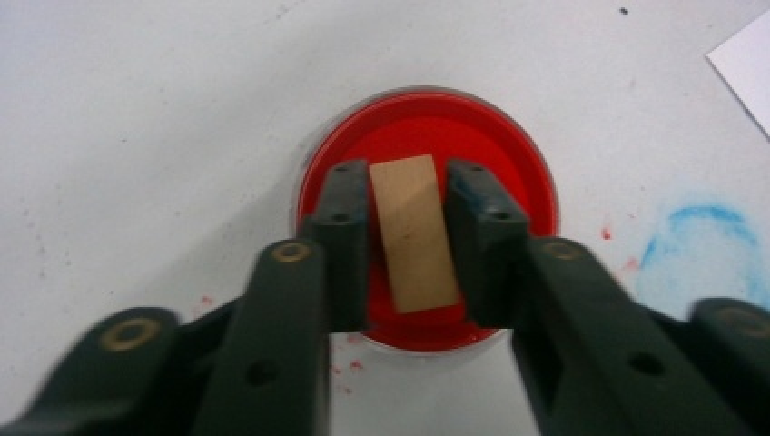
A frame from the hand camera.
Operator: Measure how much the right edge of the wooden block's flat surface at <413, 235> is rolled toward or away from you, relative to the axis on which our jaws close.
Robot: 0°.
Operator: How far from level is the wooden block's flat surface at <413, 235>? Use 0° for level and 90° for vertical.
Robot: 3°.
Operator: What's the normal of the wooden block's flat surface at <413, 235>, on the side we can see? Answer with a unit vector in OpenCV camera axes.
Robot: [-0.01, -0.01, -1.00]
